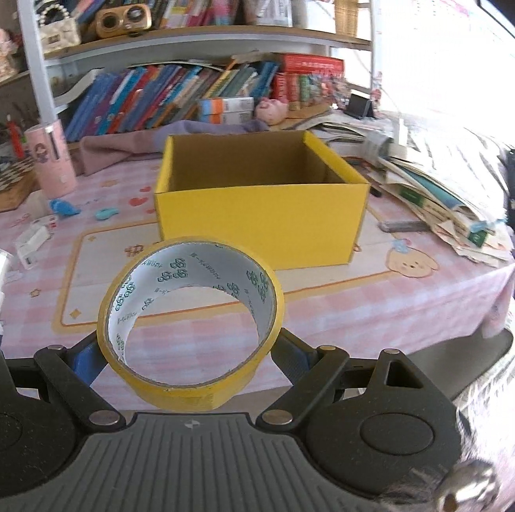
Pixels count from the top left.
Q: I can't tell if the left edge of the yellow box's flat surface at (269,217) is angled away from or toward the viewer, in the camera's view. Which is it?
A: Toward.
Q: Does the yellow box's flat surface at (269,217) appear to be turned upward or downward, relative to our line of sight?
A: Down.
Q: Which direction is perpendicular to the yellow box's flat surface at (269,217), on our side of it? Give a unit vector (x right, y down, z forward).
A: [0.19, 0.63, -0.75]
